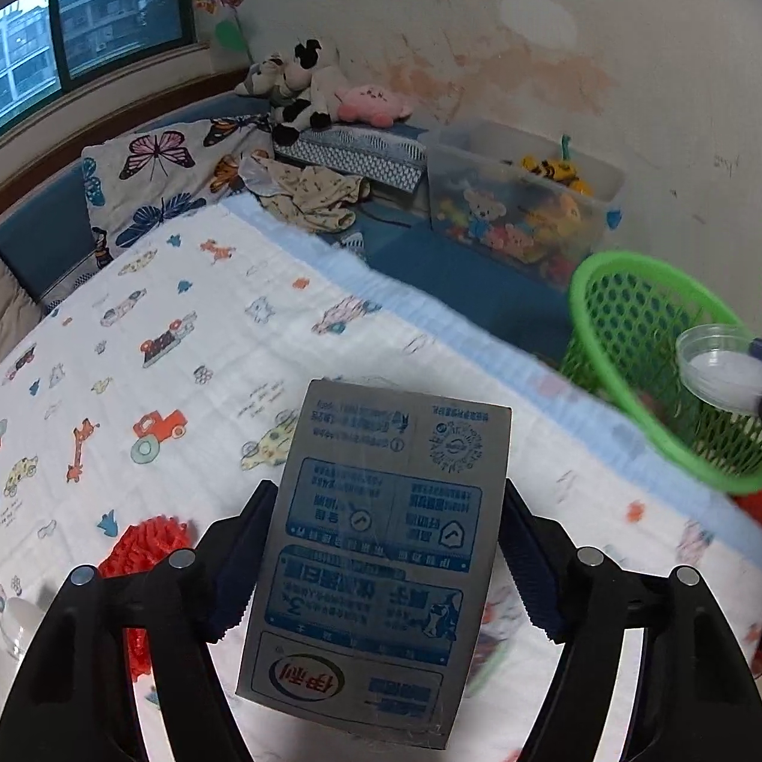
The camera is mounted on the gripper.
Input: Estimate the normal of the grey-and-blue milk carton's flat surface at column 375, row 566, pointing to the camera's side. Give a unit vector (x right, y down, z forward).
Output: [-0.13, -0.51, -0.85]
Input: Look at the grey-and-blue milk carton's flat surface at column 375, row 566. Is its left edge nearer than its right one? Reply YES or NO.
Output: NO
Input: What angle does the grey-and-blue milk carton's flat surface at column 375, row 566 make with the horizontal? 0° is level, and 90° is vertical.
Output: 8 deg
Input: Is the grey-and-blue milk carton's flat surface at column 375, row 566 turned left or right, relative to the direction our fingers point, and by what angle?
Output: 11 deg left
